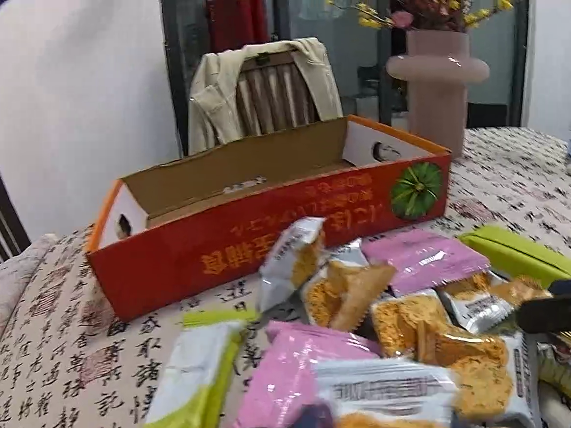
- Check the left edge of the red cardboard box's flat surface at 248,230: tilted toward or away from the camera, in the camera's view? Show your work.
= Normal (right, down, forward): x=0.30, y=0.40, z=-0.87
Result: toward
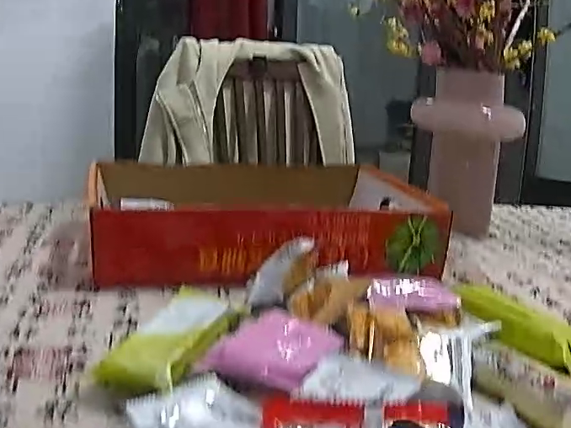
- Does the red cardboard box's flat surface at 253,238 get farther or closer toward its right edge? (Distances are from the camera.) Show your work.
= Normal (right, down, forward): x=0.27, y=0.29, z=-0.92
Result: farther
